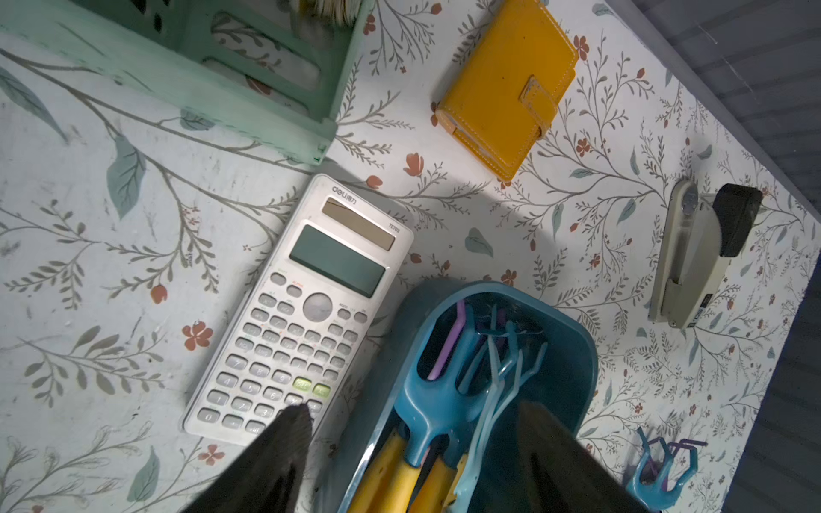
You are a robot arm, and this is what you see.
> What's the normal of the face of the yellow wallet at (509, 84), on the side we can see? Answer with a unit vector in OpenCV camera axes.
(0.30, 0.15, -0.94)
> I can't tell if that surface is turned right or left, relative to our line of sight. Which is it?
Right
